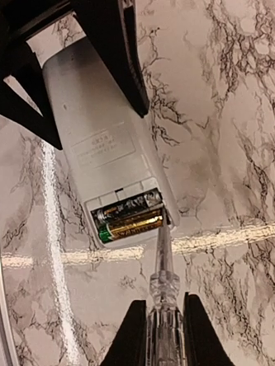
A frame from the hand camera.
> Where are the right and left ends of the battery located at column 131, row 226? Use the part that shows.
column 164, row 216 and column 99, row 235
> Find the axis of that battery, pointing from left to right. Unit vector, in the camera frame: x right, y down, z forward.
[0.90, -0.31, -0.30]
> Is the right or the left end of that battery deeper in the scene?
left
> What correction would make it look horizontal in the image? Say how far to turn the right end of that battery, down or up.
turn it down by 16°
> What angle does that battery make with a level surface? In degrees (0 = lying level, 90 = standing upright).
18°
